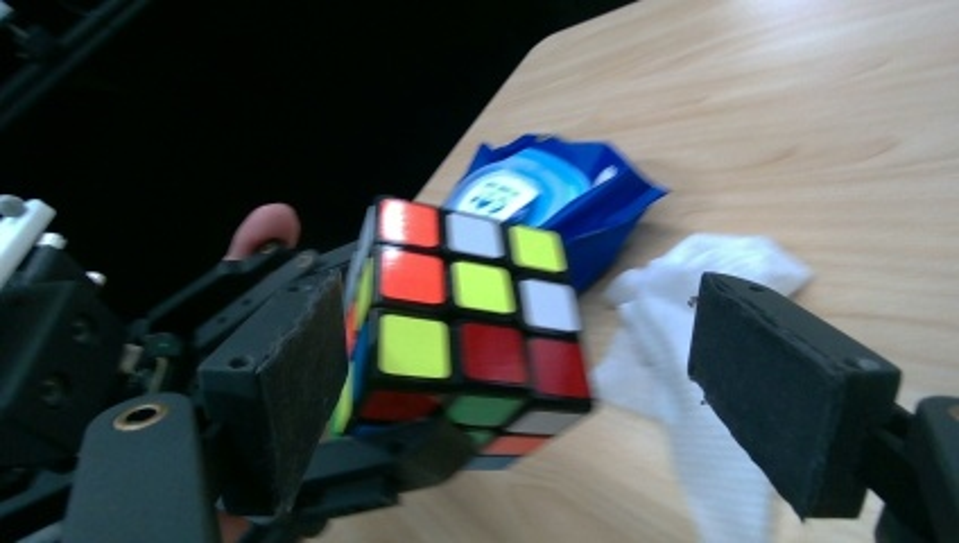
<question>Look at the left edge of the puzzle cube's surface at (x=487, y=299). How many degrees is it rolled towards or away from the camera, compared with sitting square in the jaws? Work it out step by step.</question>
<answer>Normal (right, down, forward): (0.29, -0.61, -0.74)
Line between the fingertips: (1.00, 0.01, 0.01)
Result: Towards the camera by 16 degrees</answer>
